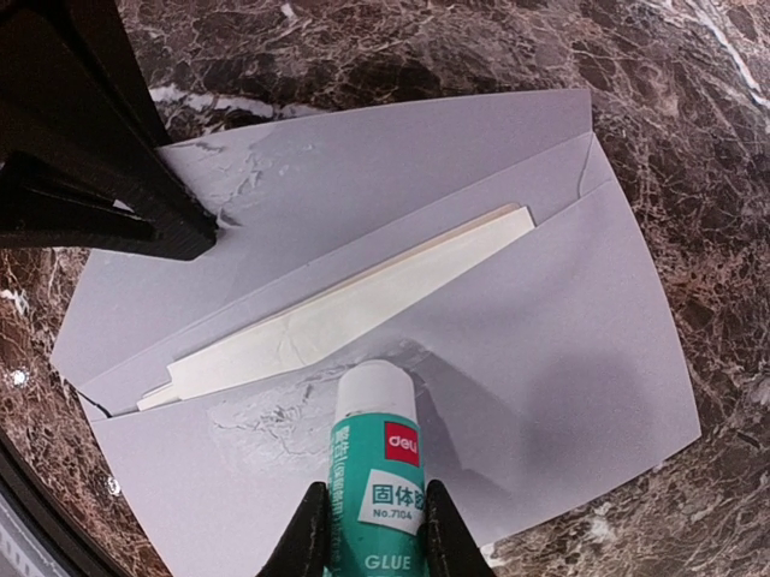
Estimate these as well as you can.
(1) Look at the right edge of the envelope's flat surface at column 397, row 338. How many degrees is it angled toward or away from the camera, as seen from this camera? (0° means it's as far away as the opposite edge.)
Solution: 5° toward
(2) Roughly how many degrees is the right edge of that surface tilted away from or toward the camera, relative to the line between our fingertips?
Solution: 8° toward
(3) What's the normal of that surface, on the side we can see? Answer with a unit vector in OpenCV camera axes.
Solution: x=-0.12, y=0.07, z=-0.99
